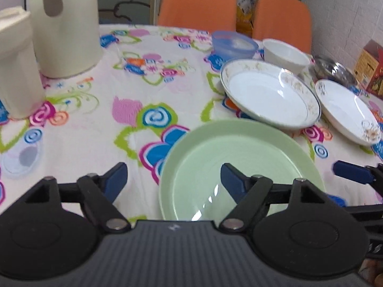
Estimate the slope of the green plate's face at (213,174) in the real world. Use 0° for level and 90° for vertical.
3 degrees.

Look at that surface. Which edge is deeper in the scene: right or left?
The right edge.

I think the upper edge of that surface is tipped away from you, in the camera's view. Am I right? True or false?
True.

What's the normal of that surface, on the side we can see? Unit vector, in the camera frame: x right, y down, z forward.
x=0.15, y=-0.58, z=-0.80

